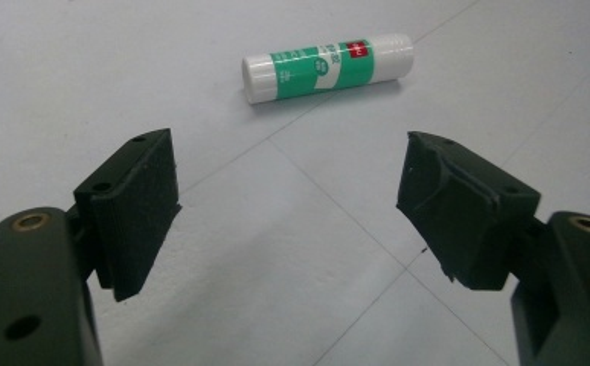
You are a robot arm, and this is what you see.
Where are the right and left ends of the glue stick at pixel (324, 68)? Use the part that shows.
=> (412, 53) and (243, 82)
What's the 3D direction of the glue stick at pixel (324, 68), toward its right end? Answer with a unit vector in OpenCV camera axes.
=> (0.95, -0.21, 0.22)
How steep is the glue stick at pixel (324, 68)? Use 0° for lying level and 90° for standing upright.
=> 1 degree
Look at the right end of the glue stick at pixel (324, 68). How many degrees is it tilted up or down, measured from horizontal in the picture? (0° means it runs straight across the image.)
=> 10 degrees up
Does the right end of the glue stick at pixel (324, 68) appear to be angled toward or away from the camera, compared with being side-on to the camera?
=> away
